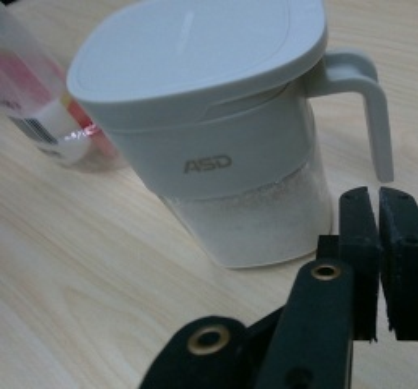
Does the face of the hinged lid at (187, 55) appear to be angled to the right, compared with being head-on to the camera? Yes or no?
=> No
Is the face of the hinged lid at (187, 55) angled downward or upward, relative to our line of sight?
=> Upward
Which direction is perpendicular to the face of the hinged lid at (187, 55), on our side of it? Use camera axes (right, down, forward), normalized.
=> [-0.37, -0.59, -0.72]
